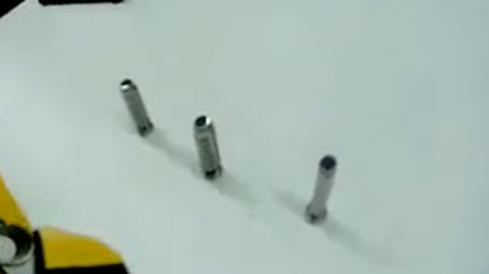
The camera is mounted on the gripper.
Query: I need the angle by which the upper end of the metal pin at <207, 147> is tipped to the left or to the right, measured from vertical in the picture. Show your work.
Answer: Ends: upper <201, 115>; lower <213, 178>
Result: left by 11°
